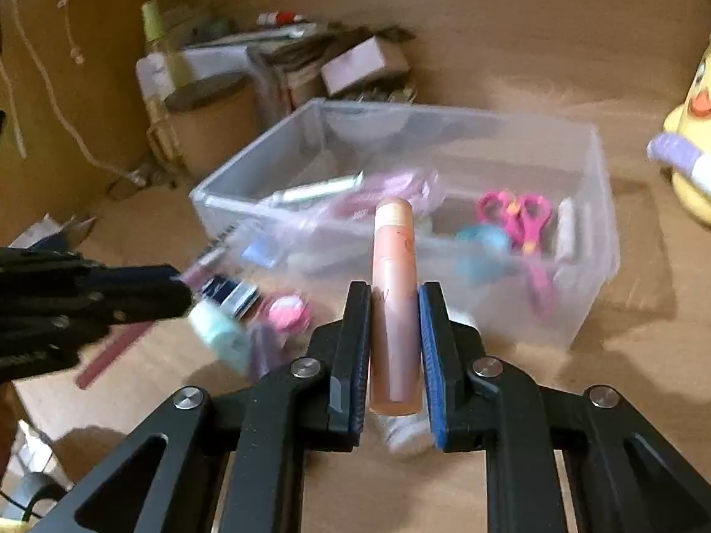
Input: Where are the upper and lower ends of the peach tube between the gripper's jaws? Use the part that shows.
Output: [393, 197] and [397, 416]
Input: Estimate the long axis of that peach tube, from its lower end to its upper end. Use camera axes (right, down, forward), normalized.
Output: x=0.06, y=-0.78, z=0.63
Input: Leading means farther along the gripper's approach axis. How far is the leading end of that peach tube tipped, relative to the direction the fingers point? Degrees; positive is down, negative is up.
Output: -26
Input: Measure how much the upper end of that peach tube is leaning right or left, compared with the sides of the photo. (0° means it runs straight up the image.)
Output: left by 1°
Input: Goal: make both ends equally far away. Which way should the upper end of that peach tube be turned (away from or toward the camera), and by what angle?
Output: turn it toward the camera by 36°
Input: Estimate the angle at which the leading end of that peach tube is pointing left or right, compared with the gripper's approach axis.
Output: 0°
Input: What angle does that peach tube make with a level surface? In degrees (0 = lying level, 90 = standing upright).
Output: 5°
